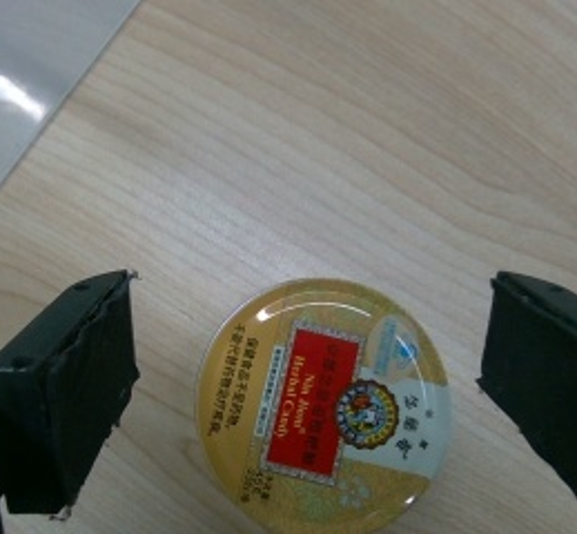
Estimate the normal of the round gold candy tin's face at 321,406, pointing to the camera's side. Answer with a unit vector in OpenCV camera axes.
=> (0.08, -0.15, -0.99)
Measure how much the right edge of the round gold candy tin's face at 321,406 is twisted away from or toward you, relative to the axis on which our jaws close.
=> 2 degrees away.
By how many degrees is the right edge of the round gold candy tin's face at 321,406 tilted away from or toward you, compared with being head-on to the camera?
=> 9 degrees away.
